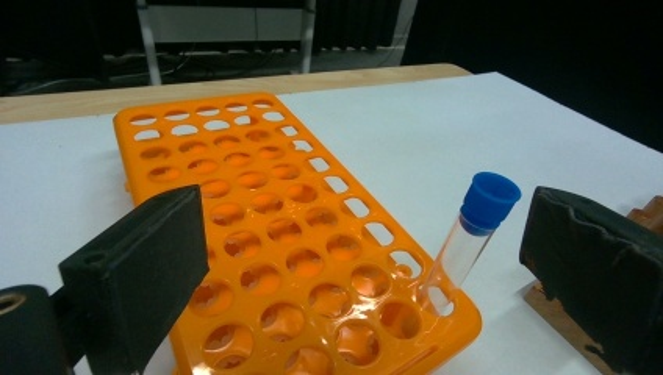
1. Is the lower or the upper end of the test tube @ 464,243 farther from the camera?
Lower
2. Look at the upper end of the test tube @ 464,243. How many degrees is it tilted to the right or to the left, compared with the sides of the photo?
30° right
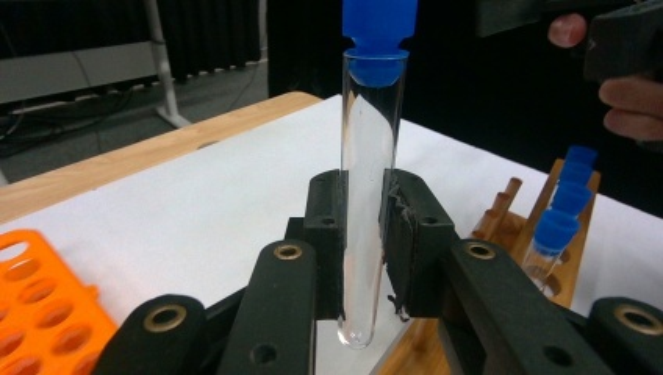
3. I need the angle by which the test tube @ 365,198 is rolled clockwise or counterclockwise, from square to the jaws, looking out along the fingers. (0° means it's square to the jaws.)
0°
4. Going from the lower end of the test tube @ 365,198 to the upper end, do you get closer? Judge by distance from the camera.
Yes
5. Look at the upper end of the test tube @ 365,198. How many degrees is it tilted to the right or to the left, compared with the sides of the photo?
3° right
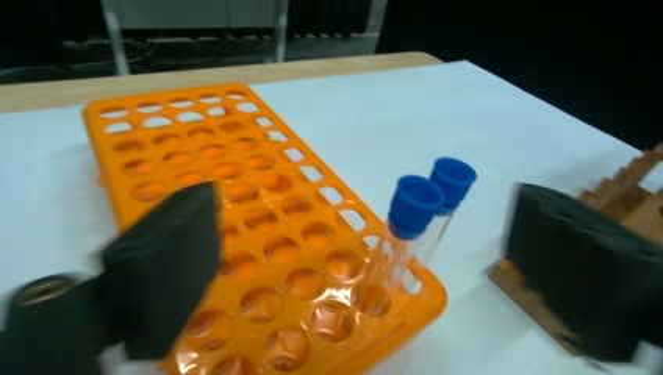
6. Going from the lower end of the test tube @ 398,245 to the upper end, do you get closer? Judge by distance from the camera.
Yes
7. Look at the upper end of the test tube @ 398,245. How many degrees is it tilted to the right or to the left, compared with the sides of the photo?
24° right
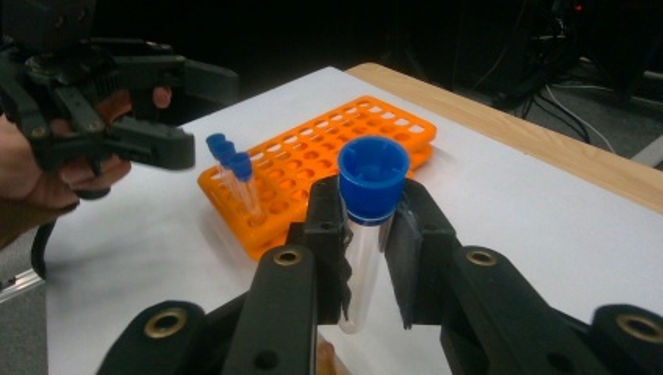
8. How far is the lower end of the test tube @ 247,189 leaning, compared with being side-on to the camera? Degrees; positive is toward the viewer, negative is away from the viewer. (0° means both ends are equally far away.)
-44
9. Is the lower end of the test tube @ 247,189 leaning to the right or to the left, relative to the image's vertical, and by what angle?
16° right
